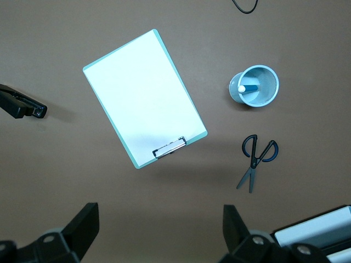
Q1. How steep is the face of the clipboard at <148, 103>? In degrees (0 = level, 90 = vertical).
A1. 0 degrees

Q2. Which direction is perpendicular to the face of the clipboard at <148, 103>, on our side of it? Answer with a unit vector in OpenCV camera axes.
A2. [-0.04, 0.13, -0.99]

